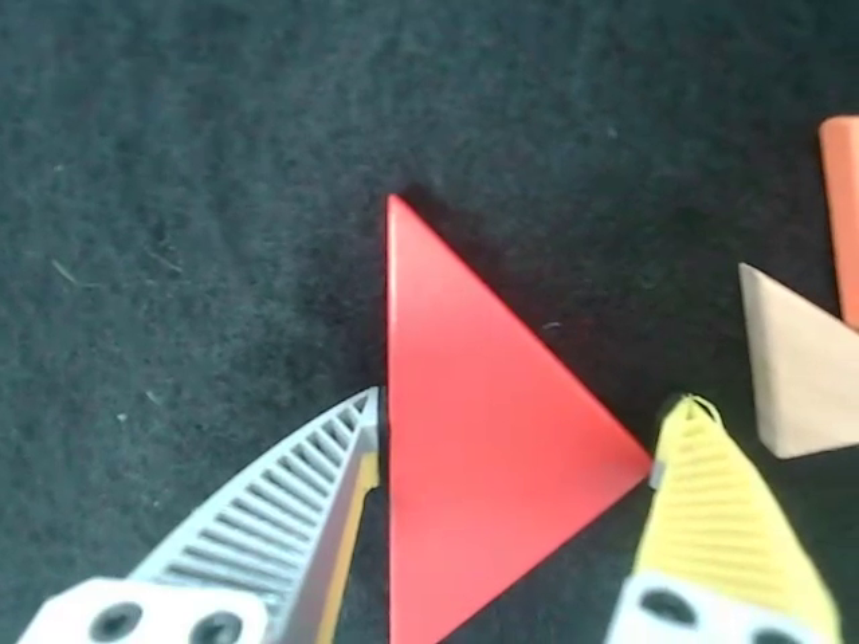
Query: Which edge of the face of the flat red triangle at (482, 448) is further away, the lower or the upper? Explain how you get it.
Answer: Normal (right, down, forward): (-0.03, 0.31, -0.95)
Result: The lower edge
